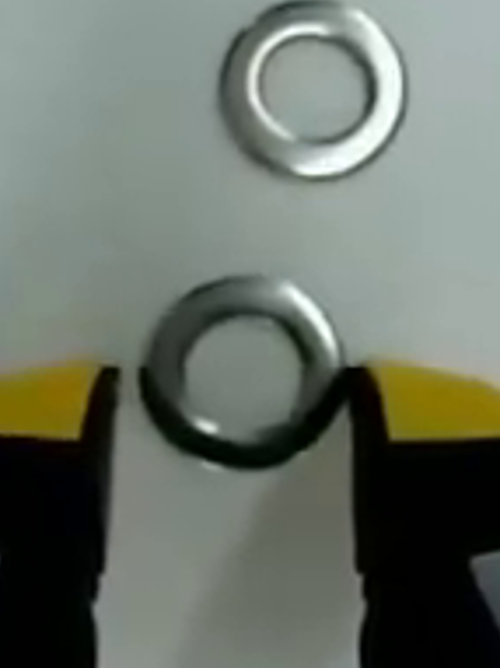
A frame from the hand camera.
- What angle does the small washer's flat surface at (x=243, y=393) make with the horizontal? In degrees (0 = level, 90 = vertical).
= 1°
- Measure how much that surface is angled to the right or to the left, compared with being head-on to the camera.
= 1° right
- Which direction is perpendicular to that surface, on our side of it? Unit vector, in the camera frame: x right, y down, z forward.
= x=0.03, y=-0.01, z=-1.00
